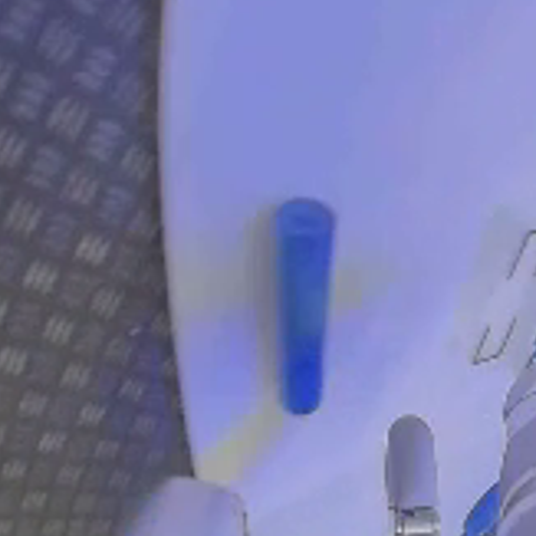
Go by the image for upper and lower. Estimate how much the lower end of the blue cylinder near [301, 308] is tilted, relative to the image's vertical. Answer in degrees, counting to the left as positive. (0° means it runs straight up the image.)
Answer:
2
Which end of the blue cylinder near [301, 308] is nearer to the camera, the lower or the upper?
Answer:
Upper.
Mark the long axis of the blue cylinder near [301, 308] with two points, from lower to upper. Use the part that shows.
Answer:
[301, 415] and [307, 199]
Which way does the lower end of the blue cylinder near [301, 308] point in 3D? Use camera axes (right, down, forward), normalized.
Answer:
x=0.03, y=0.83, z=0.56
